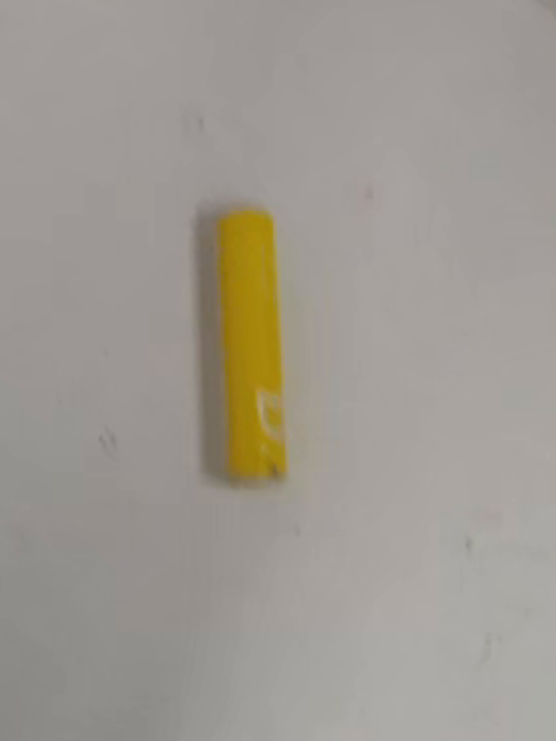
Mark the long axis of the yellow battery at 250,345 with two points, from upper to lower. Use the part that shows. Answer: 242,209 and 257,482
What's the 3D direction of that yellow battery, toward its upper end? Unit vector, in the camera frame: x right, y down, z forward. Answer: (-0.06, -0.97, 0.25)
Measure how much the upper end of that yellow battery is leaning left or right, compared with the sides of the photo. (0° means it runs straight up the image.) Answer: 3° left
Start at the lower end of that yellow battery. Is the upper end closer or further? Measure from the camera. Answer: further
